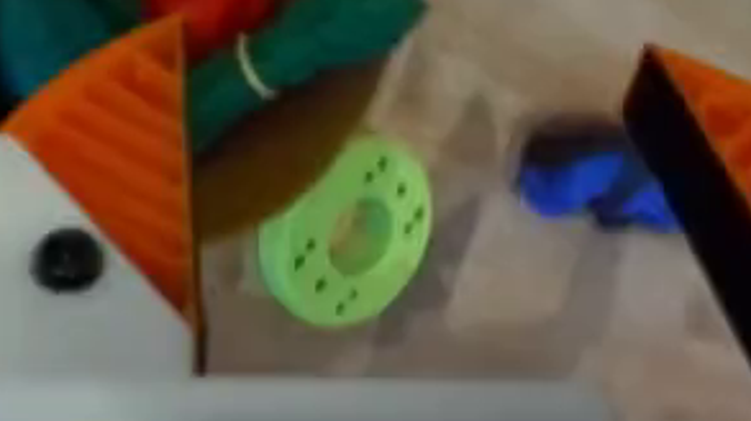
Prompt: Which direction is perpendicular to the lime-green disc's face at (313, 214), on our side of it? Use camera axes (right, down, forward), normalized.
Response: (0.66, 0.34, -0.68)

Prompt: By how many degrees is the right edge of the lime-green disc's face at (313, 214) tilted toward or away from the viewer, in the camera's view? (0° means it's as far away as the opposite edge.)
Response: Away by 40°

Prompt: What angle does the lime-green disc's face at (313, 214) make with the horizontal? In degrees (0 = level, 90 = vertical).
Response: 1°

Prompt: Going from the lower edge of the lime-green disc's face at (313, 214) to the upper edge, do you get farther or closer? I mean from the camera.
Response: Closer

